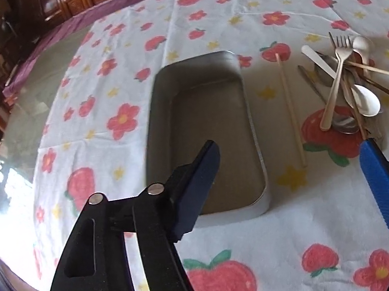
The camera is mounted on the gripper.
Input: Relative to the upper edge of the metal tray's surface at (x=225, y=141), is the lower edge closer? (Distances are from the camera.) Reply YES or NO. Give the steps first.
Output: Normal (right, down, forward): [-0.35, -0.44, -0.82]
Result: YES
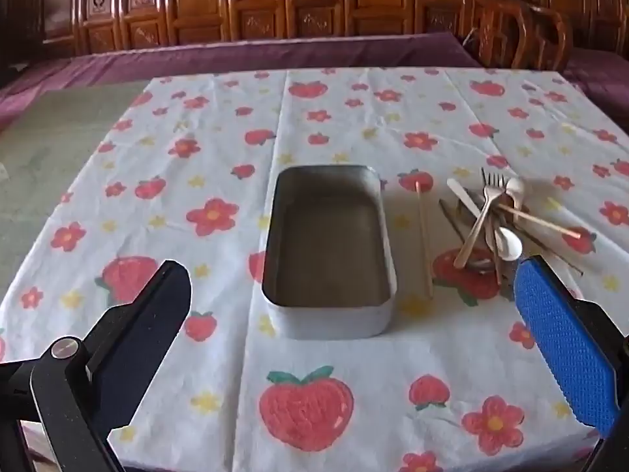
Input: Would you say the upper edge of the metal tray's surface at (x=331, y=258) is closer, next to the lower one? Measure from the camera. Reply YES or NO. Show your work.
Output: Normal (right, down, forward): [-0.04, -0.69, -0.72]
Result: NO
